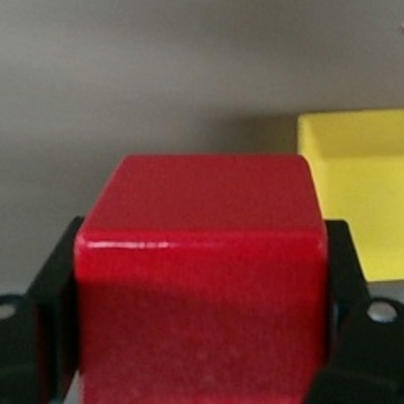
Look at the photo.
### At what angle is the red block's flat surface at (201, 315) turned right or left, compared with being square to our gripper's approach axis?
right by 1°

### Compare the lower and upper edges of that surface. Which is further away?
the lower edge

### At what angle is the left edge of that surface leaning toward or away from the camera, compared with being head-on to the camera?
away from the camera by 4°

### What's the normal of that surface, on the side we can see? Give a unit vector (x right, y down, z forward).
[-0.06, 0.31, -0.95]

